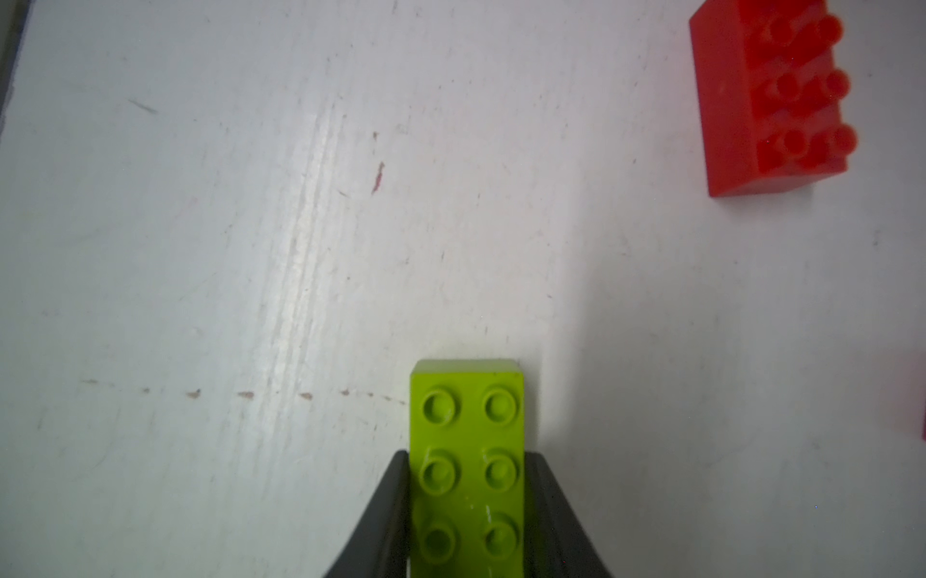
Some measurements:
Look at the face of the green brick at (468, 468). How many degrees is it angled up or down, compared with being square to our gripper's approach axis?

30 degrees up.

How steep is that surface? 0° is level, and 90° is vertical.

4 degrees.

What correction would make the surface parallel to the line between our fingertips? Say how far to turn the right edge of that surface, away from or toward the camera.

Turn it 2 degrees toward the camera.

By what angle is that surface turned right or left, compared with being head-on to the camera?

2 degrees right.

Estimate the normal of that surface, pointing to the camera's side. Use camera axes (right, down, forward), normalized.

(0.02, -0.06, -1.00)

